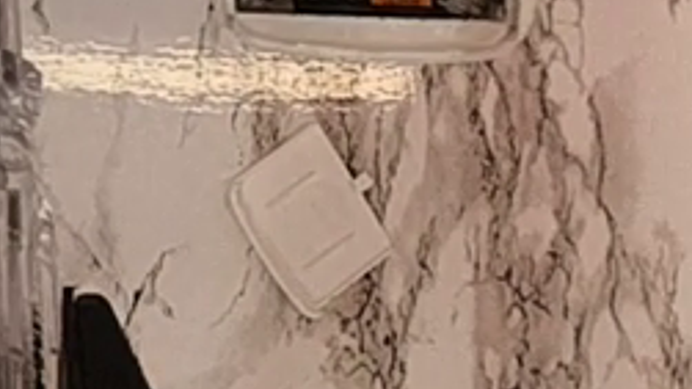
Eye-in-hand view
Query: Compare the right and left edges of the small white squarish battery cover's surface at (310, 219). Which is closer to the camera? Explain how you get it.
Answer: Normal (right, down, forward): x=0.37, y=0.15, z=-0.92
Result: The left edge.
